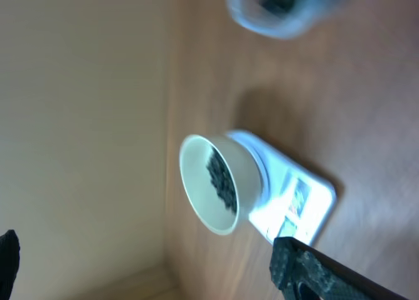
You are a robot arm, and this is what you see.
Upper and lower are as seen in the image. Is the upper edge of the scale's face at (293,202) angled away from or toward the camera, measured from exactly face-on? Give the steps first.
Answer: Normal (right, down, forward): x=-0.76, y=0.28, z=-0.58
Result: toward
